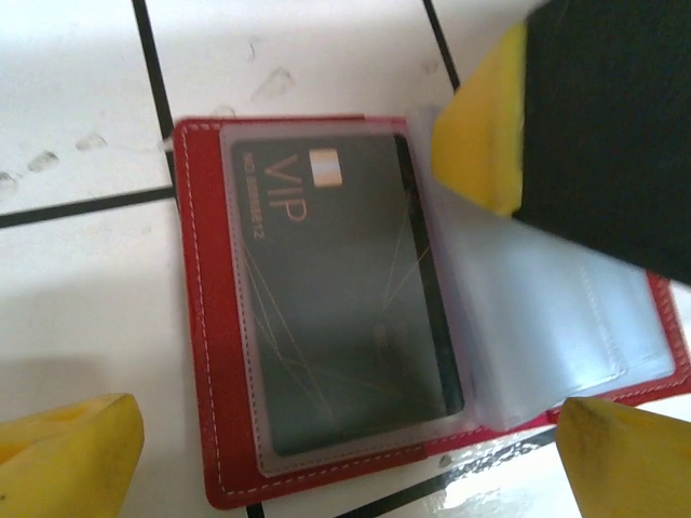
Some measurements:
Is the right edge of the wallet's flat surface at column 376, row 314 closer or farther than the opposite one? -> farther
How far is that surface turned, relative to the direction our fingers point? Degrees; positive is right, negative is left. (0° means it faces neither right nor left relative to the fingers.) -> 15
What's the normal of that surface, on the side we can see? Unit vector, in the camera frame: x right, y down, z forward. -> [0.20, -0.21, -0.96]
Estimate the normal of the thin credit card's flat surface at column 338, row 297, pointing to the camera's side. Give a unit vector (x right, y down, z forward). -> [0.24, -0.22, -0.95]
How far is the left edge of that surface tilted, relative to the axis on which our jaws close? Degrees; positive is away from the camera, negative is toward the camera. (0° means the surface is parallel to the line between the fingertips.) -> -14
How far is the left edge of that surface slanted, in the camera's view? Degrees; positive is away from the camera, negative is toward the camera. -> -13
